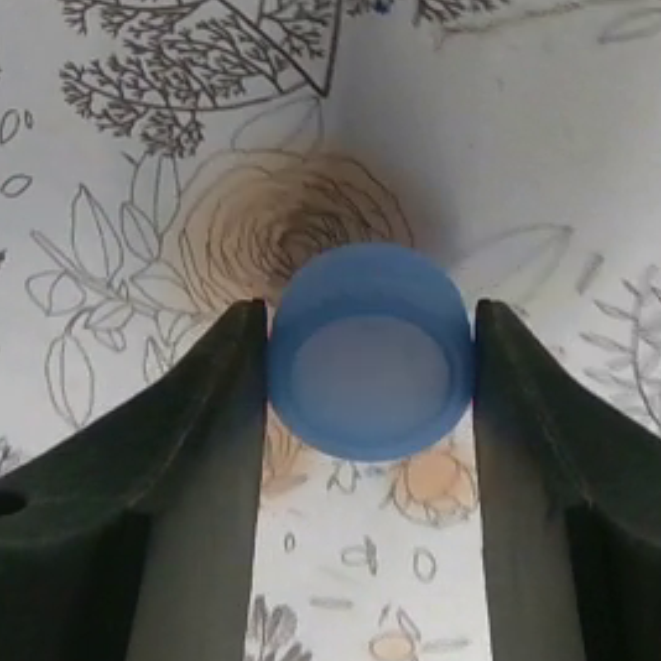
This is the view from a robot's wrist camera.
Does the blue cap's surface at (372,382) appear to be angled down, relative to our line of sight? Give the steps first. Normal (right, down, forward): [-0.05, 0.50, -0.86]
Result: Yes.
